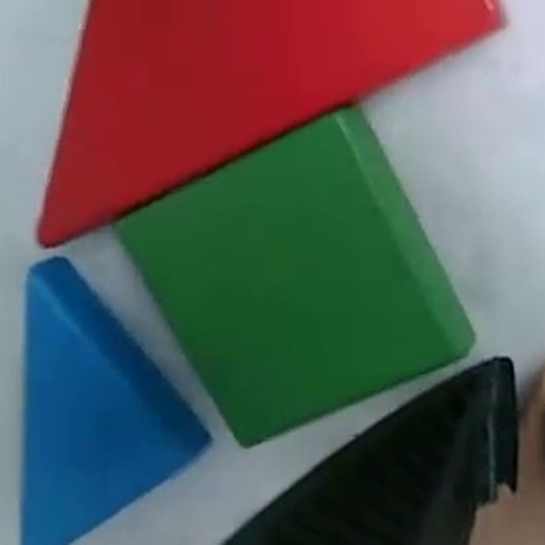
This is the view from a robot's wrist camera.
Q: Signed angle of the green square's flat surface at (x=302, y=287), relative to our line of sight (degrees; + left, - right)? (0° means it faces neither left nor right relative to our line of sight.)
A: 23
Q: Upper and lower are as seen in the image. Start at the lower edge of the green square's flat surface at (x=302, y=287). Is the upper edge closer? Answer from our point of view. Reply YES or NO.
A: YES
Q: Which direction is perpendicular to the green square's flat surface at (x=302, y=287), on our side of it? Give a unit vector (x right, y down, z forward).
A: [-0.40, 0.28, -0.87]
